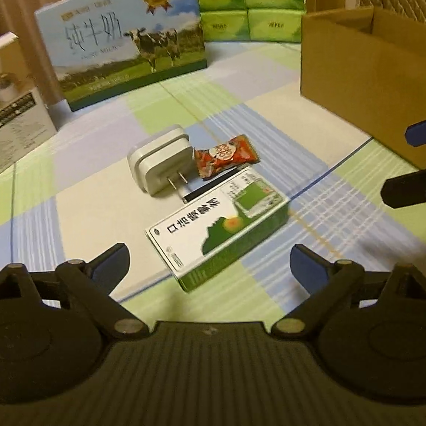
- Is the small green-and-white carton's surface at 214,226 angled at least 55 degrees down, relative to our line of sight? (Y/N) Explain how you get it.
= Normal (right, down, forward): [-0.09, -0.58, -0.81]
Result: N
